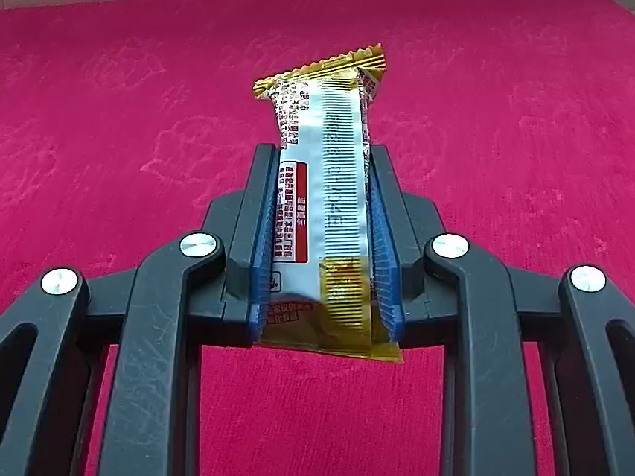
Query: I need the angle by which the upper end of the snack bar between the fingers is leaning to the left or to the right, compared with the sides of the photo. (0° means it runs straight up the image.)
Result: 0°
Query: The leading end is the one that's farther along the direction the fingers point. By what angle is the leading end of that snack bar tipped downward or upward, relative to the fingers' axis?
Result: 37° up
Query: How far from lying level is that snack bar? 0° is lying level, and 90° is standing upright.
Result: 23°
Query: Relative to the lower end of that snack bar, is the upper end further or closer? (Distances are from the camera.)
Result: further
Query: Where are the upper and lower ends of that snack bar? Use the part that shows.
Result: (323, 45) and (321, 362)
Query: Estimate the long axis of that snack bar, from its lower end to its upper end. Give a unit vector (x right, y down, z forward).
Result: (0.01, -0.97, 0.23)
